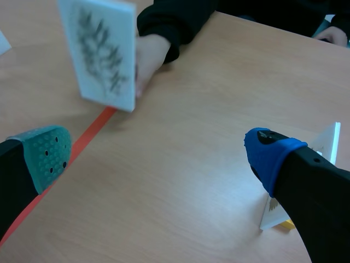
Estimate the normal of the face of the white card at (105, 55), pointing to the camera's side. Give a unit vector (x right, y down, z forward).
(-0.22, 0.67, -0.71)
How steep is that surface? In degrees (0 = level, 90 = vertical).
77 degrees
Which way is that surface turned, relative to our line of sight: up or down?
down
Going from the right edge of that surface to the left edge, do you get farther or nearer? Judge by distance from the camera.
farther
